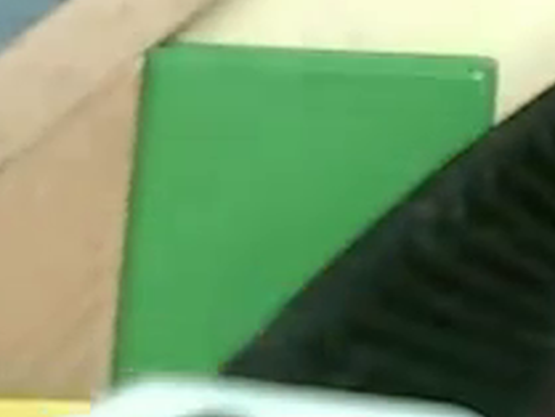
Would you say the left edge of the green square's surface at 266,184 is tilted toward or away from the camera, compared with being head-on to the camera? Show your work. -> Normal (right, down, forward): [-0.24, 0.20, -0.95]
Result: Away.
